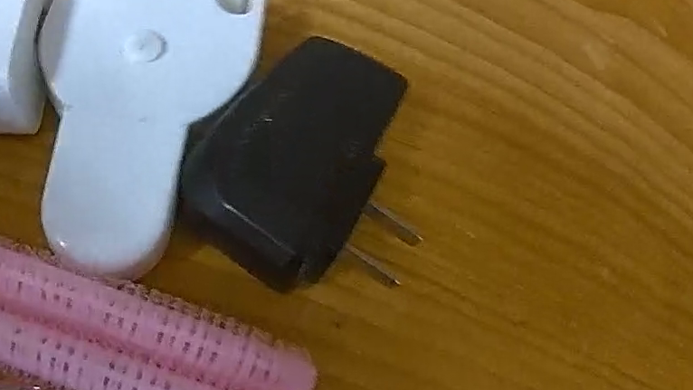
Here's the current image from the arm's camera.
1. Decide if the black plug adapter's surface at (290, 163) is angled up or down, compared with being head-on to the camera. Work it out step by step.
Normal (right, down, forward): (0.24, -0.41, -0.88)
Result: Up
